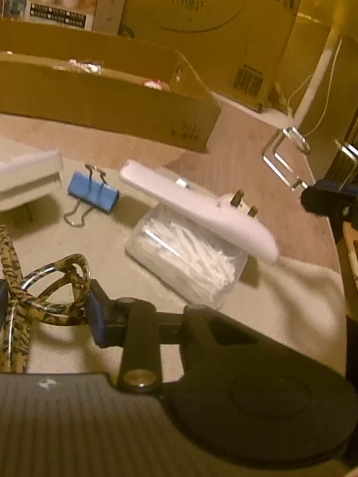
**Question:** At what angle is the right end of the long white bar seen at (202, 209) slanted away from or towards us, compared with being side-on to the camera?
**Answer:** Away by 7 deg.

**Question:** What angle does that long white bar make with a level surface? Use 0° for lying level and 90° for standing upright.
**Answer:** 1 deg.

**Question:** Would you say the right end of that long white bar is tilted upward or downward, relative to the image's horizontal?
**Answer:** Down.

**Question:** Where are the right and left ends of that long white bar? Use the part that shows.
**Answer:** (279, 254) and (121, 167)

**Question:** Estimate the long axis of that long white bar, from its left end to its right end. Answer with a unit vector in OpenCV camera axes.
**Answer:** x=0.88, y=0.48, z=0.08

